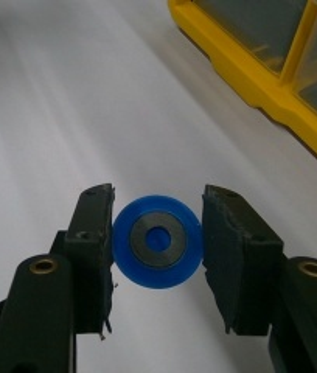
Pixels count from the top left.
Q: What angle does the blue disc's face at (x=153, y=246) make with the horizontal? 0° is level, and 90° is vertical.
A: 19°
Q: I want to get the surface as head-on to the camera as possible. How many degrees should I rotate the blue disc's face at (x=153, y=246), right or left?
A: 0°
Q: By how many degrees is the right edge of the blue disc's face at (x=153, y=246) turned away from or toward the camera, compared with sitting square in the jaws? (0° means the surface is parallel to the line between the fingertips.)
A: 5° toward
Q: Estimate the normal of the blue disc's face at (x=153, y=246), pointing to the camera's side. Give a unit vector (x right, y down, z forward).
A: x=0.02, y=-0.20, z=-0.98
